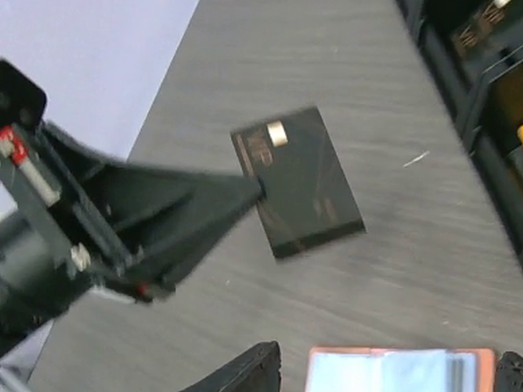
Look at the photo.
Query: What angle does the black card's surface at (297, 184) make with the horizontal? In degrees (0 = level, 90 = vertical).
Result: 31 deg.
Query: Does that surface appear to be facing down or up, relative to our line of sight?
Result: Up.
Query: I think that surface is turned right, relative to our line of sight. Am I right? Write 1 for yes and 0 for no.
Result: 0
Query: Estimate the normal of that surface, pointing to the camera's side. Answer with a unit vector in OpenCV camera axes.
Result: (-0.19, -0.44, -0.88)
